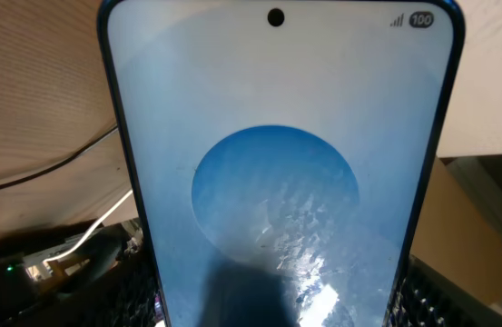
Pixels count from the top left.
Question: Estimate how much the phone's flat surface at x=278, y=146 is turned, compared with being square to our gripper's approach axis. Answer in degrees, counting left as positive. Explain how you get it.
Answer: Normal (right, down, forward): x=-0.11, y=0.39, z=-0.91
Fingers: x=0.09, y=-0.44, z=0.89
Result: 1

